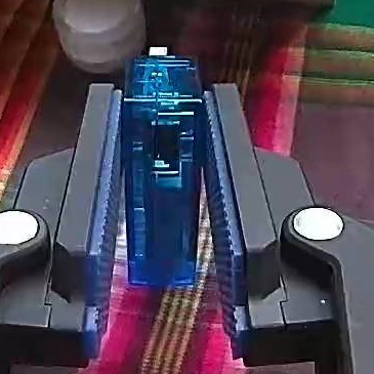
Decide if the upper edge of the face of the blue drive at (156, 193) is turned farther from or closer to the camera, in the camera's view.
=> Closer.
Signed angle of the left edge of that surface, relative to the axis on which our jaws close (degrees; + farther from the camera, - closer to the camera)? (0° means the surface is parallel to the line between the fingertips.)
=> 2
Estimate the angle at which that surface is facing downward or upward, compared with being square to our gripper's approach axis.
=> 12 degrees up.
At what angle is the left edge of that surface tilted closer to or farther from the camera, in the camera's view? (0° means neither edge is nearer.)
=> 2 degrees farther.
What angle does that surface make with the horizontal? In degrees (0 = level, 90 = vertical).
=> 48 degrees.
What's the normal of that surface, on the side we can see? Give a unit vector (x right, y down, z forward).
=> (0.01, 0.42, -0.91)
